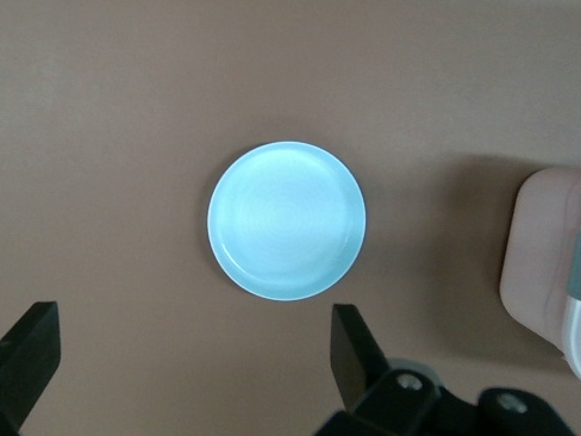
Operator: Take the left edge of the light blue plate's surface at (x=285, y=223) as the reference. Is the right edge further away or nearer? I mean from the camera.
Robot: Further away.
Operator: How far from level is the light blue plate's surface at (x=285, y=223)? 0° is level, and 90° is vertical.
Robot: 0°.
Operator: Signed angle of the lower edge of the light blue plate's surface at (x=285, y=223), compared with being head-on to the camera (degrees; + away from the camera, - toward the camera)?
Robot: 9
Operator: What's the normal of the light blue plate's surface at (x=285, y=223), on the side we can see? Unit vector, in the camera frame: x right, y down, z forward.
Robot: x=0.21, y=0.14, z=-0.97
